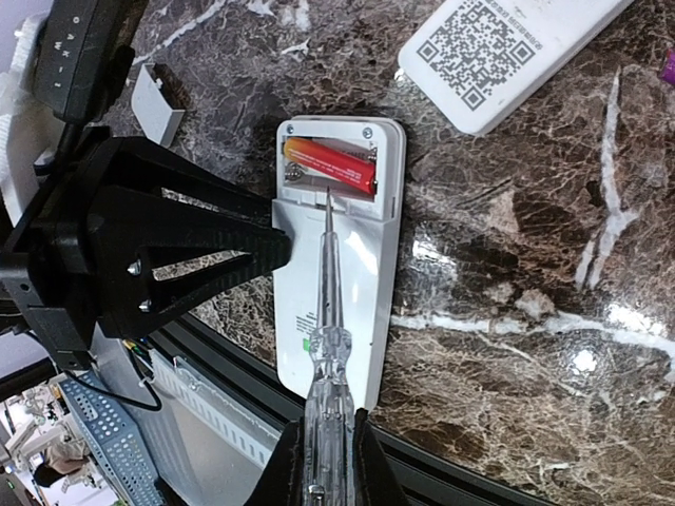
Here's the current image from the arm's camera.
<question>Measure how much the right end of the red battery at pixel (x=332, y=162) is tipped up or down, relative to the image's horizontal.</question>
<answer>Down by 22°</answer>
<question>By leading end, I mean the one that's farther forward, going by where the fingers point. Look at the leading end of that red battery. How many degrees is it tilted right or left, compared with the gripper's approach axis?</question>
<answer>Left by 55°</answer>
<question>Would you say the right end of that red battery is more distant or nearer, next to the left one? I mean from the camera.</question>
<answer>Nearer</answer>
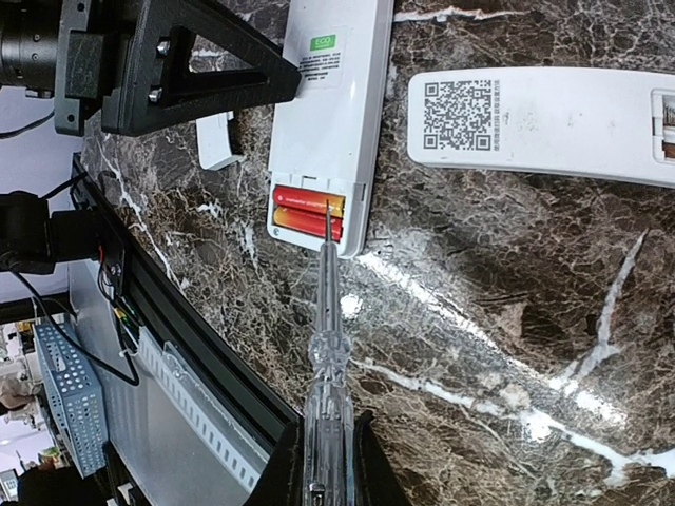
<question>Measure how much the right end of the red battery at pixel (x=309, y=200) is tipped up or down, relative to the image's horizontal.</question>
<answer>Down by 9°</answer>
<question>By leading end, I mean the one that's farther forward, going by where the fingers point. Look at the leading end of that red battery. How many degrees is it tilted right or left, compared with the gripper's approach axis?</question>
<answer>Left by 53°</answer>
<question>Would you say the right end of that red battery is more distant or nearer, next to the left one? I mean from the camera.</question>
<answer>Nearer</answer>
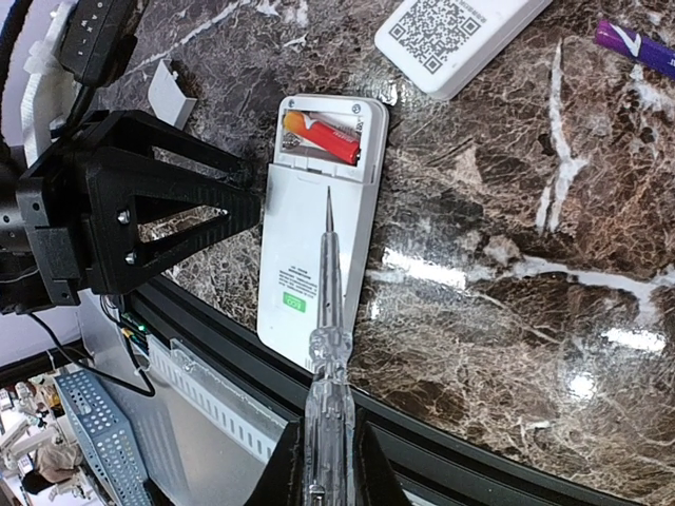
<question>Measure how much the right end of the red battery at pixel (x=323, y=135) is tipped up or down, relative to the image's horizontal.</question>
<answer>Down by 27°</answer>
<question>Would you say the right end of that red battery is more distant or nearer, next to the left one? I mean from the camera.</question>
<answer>Nearer</answer>
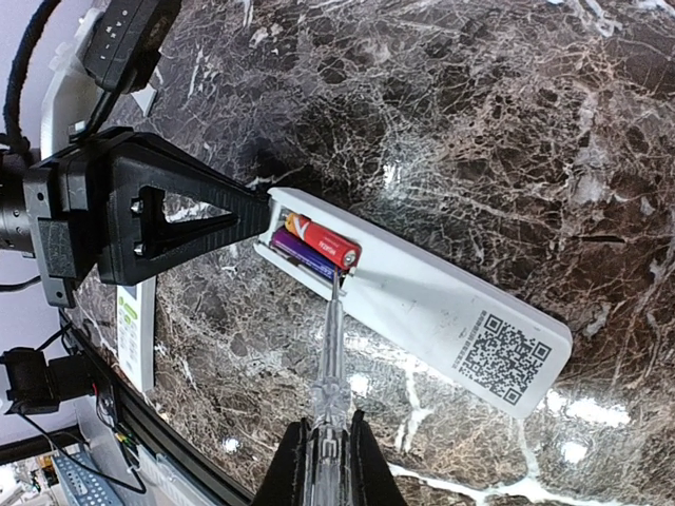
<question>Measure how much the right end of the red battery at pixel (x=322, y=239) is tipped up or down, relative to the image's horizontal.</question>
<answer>Down by 32°</answer>
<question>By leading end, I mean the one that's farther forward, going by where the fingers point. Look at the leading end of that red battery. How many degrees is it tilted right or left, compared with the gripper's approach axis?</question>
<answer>Left by 44°</answer>
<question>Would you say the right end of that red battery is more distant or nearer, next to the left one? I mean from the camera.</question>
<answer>Nearer</answer>
